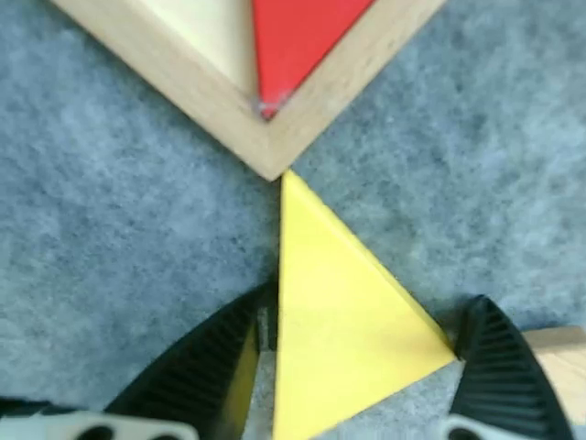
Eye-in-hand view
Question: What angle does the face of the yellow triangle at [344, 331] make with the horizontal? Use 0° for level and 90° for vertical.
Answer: 1°.

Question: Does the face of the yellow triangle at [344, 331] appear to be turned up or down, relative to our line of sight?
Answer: Down.

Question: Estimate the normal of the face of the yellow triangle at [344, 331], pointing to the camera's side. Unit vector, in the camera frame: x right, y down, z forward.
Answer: x=-0.07, y=0.44, z=-0.90

